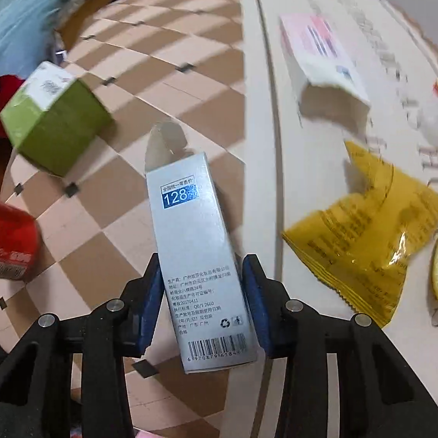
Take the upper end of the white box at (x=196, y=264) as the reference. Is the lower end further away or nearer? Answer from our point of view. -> Nearer
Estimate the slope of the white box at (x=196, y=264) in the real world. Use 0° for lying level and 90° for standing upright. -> 2°
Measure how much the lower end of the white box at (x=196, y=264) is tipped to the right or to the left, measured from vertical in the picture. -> Right by 12°
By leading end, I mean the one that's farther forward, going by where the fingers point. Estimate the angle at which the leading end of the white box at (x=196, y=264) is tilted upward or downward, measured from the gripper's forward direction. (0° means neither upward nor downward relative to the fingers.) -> Up by 52°
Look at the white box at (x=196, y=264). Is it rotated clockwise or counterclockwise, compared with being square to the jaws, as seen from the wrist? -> CCW
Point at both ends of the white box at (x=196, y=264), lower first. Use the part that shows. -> (x=220, y=369) and (x=175, y=158)
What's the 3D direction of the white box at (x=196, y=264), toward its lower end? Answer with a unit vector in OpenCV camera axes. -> [0.23, 0.93, -0.29]
